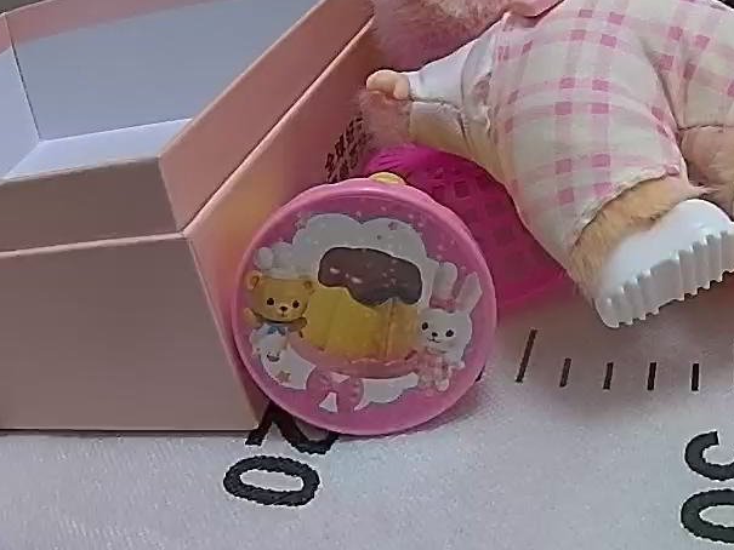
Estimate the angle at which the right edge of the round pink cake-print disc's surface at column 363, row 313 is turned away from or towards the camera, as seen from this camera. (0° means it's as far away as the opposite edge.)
10° towards
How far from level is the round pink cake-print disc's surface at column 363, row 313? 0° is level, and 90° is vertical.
74°
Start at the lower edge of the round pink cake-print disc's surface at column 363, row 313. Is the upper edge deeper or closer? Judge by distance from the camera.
closer
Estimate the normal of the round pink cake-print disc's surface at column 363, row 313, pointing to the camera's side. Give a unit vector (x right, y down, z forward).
(-0.16, 0.31, -0.94)
